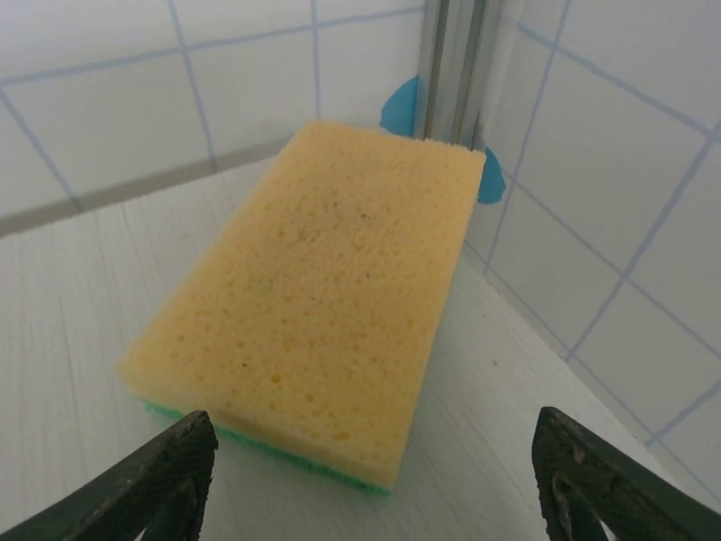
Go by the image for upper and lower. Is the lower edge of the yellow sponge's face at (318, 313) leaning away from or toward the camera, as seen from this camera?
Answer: Toward the camera.
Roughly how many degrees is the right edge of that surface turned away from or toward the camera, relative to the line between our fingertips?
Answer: Away from the camera by 1 degree.
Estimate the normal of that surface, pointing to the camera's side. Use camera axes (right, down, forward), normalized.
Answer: x=-0.01, y=-0.64, z=-0.77
